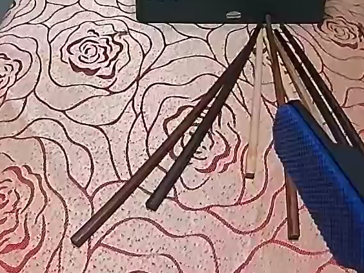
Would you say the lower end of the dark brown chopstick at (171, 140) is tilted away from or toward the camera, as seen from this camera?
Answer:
Toward
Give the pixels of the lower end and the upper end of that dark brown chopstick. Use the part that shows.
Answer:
(72, 243) and (262, 28)
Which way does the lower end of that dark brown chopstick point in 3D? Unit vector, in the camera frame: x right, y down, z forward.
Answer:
[-0.53, 0.63, -0.57]
